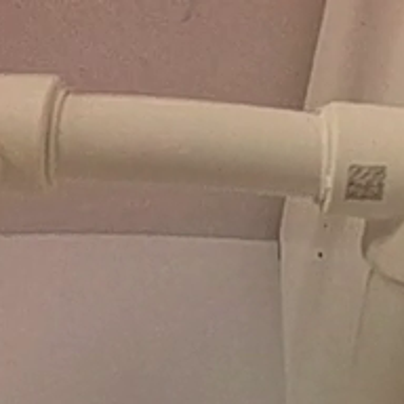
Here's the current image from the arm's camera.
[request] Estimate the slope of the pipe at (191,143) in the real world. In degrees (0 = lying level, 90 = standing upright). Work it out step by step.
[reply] Ends: right (327,156); left (54,138)
Axis, left to right (right, down, forward): (0.99, 0.07, 0.13)
Up: (-1.00, -0.05, 0.00)
Result: 82 deg
